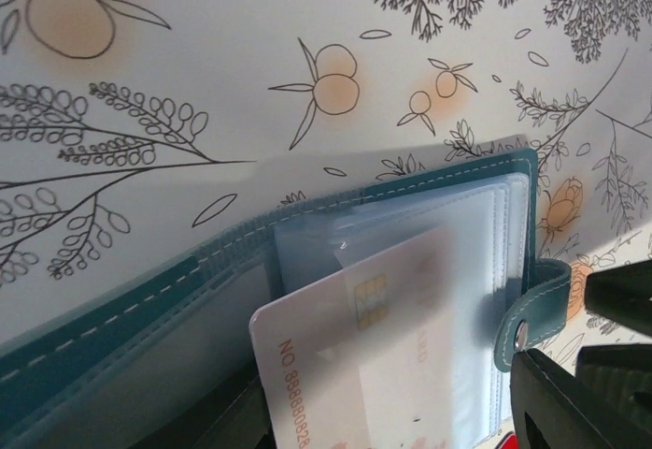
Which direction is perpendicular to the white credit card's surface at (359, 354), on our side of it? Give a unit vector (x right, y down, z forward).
x=0.50, y=0.27, z=-0.83
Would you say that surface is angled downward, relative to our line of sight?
yes
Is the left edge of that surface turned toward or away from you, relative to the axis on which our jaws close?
toward me
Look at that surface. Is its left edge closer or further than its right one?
closer
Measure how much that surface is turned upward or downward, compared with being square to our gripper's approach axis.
4° upward
